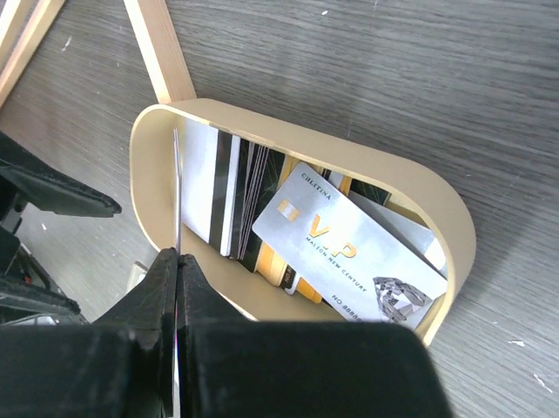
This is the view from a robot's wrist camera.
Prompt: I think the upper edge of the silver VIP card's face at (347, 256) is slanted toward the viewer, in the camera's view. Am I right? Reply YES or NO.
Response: YES

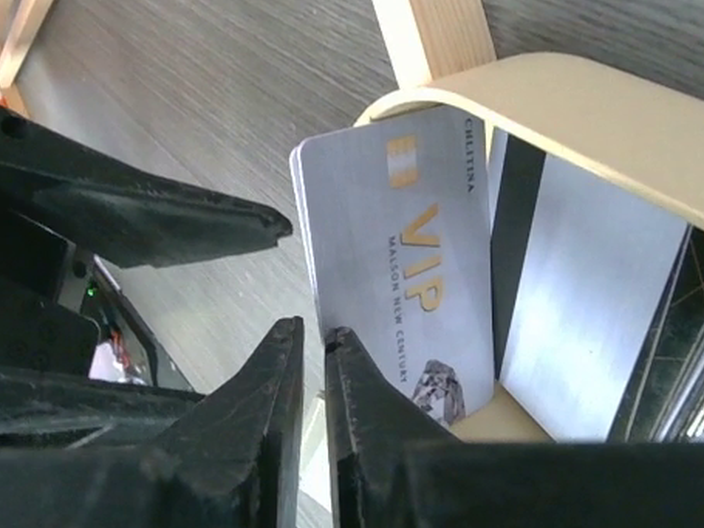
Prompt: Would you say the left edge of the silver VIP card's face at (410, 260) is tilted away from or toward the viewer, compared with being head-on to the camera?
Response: toward

